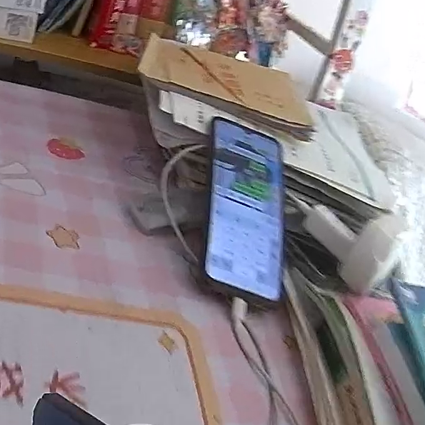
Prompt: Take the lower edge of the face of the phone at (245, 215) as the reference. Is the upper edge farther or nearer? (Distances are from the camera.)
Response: farther

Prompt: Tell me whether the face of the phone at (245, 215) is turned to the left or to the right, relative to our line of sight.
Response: to the right

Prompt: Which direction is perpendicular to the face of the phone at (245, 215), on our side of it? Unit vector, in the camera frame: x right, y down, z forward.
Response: (0.41, -0.46, -0.79)

